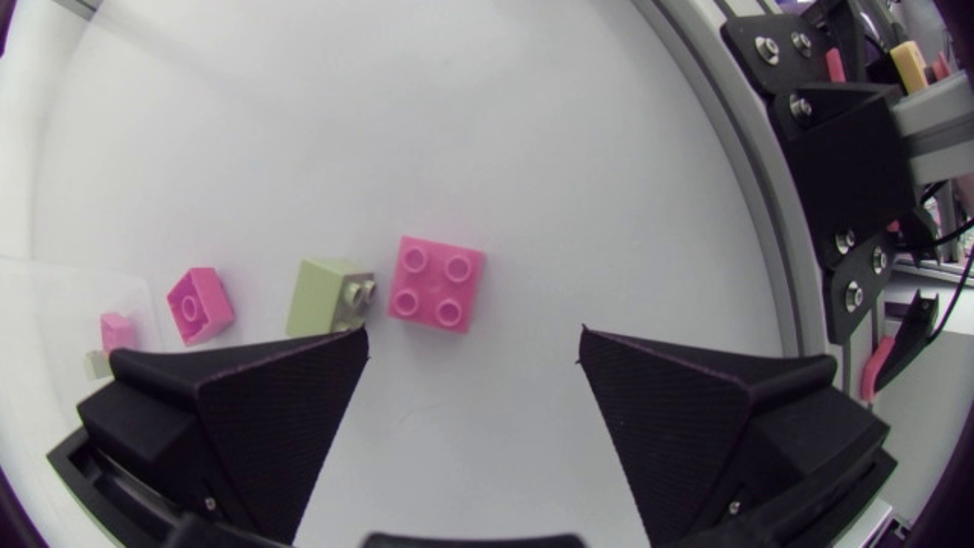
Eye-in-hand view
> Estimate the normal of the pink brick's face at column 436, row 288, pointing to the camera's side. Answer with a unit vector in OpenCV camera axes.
(-0.02, 0.04, -1.00)
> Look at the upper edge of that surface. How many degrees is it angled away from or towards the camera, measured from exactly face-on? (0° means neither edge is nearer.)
5° towards the camera
